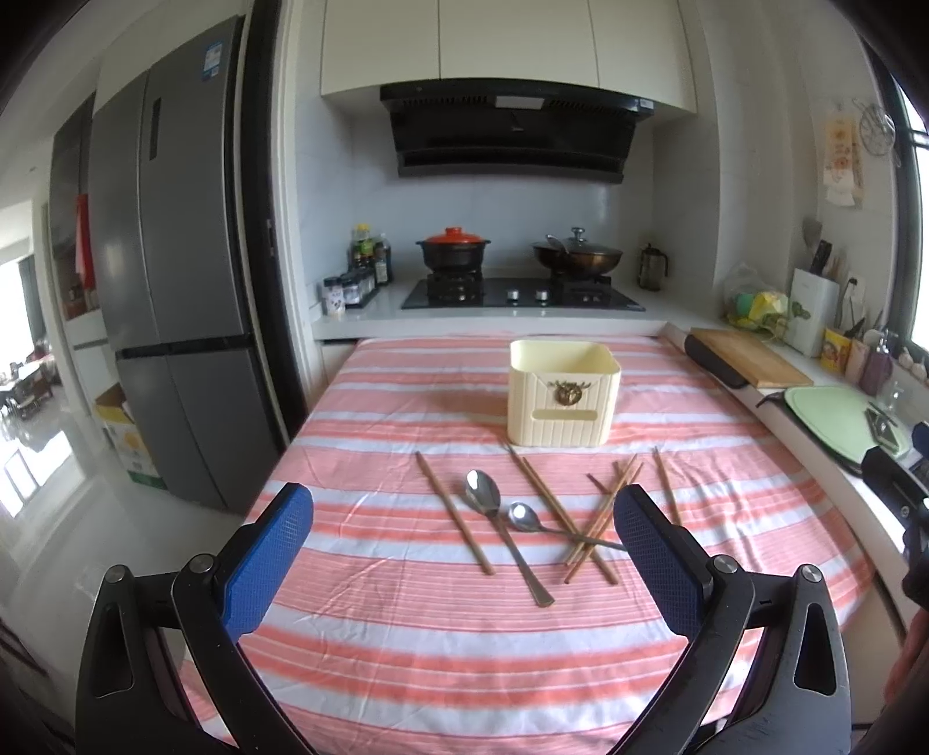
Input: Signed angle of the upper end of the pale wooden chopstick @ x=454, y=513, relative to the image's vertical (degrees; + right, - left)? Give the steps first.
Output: Ends: upper x=417, y=450; lower x=493, y=574
Result: -32
